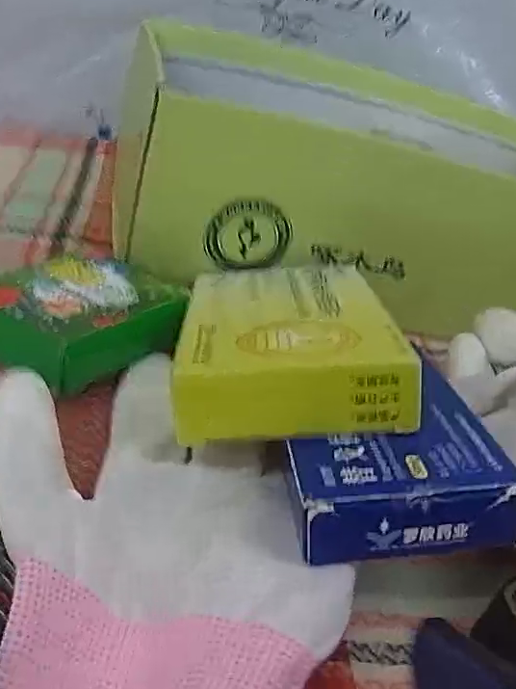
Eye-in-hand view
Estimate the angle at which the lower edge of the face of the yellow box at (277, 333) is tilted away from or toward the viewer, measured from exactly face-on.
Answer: 70° toward
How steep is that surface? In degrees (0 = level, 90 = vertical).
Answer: 23°
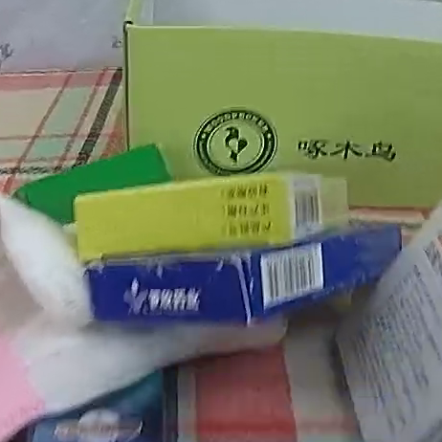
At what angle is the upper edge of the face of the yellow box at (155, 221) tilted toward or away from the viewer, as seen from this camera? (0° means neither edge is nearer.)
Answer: 3° away
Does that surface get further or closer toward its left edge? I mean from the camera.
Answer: further
